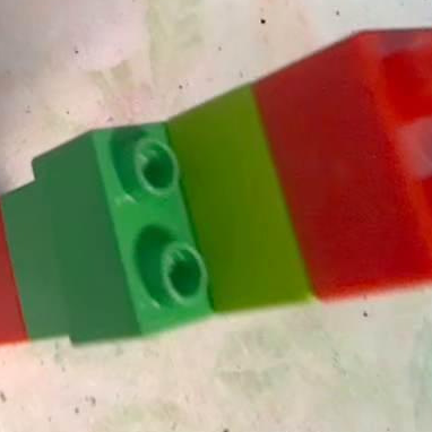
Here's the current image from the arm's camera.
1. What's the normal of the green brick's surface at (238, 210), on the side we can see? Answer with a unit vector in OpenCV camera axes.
[-0.66, 0.14, -0.74]
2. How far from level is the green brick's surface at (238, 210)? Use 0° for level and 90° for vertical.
90°
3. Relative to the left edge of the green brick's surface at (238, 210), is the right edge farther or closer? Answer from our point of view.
Closer
